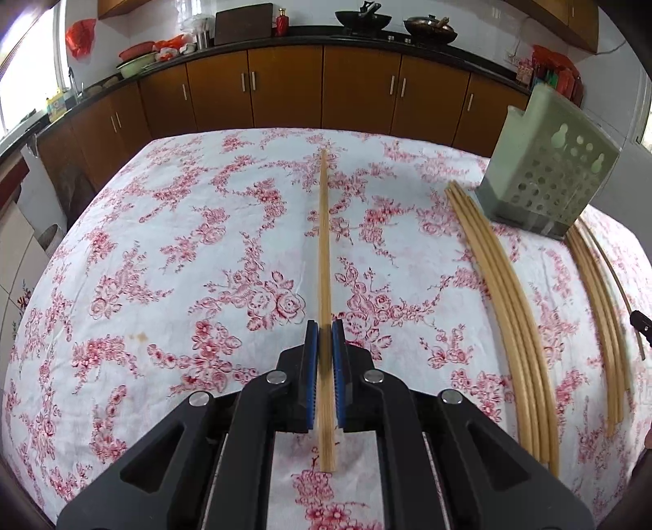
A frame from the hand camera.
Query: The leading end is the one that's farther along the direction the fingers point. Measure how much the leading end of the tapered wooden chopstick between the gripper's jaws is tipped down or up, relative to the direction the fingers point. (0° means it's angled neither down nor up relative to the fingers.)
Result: 38 deg up.
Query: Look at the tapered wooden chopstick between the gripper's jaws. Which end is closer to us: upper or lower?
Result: Lower.
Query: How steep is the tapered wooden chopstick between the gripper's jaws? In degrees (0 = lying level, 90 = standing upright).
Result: 1 deg.
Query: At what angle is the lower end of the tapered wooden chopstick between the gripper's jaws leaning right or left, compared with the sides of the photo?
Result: 0 deg.
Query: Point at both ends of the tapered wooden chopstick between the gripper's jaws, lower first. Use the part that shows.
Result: column 326, row 471 and column 323, row 149
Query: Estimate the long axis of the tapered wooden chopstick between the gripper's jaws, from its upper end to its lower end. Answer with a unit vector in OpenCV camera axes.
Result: (0.01, 0.80, -0.59)
